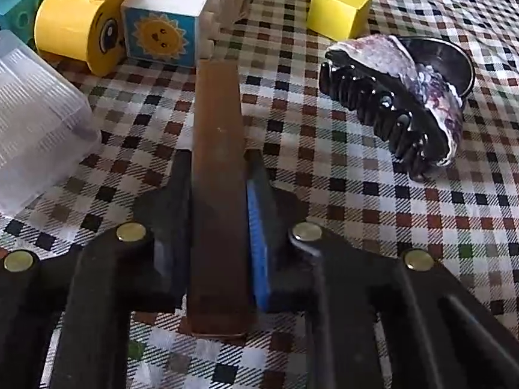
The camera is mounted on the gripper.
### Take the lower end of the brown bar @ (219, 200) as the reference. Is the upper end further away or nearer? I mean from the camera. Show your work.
Ends: upper (218, 60); lower (220, 339)
Axis, lower to upper (right, down, forward): x=-0.08, y=-0.88, z=0.47
Result: Further away.

